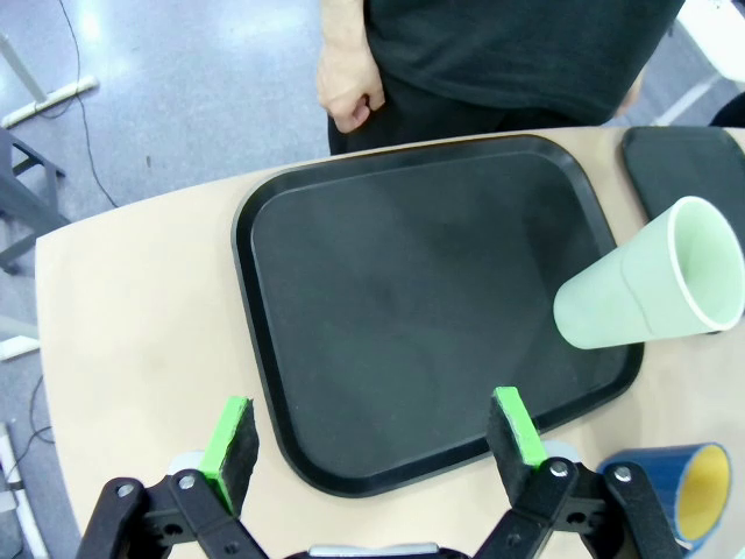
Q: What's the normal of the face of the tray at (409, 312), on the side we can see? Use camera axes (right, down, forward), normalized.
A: [0.14, -0.27, -0.95]
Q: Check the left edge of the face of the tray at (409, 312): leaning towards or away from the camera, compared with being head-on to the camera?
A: Towards.
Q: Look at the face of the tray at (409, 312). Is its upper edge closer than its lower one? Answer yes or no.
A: No.
